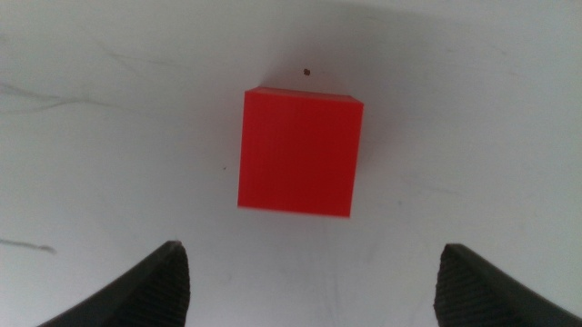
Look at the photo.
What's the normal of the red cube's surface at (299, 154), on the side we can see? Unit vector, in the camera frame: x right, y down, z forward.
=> (0.03, 0.20, -0.98)
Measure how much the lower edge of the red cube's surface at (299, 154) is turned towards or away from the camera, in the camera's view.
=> Away by 11°.
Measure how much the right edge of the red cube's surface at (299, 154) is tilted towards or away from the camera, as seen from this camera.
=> Away by 3°.
